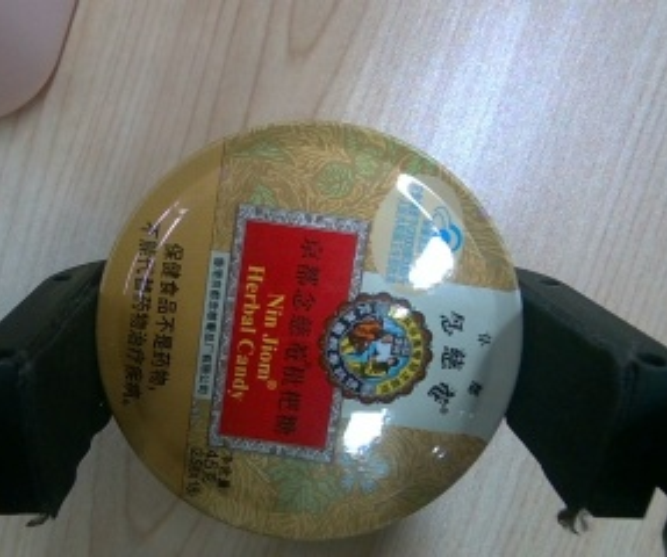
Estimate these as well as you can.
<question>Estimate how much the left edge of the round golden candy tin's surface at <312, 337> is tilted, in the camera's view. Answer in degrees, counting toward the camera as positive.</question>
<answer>5</answer>
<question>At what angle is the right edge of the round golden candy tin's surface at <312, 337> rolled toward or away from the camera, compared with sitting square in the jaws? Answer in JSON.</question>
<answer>{"direction": "toward", "degrees": 2}</answer>
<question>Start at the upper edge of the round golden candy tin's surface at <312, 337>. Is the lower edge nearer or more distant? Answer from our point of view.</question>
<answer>More distant</answer>
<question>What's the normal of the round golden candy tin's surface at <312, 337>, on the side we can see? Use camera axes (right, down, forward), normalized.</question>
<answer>[0.13, 0.11, -0.99]</answer>
